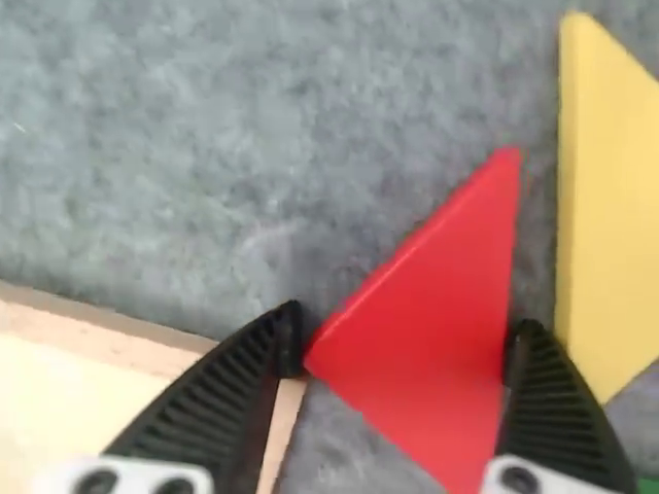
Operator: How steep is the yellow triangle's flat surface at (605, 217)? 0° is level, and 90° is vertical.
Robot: 4°
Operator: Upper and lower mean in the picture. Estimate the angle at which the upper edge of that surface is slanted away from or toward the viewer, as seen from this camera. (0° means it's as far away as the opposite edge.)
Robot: 10° toward
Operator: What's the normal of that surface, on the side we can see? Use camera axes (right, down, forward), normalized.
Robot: x=0.02, y=0.20, z=-0.98
